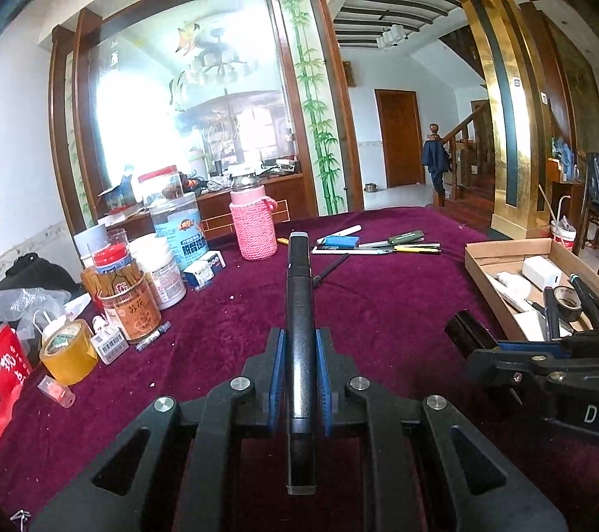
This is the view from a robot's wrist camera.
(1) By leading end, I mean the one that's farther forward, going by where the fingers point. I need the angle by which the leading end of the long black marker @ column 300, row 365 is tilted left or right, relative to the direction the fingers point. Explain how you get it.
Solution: Ends: upper column 297, row 231; lower column 303, row 495
Axis, lower to upper (right, down, forward): [-0.02, -0.75, 0.66]
Fingers: [-0.02, -0.25, 0.97]
Result: 1° left
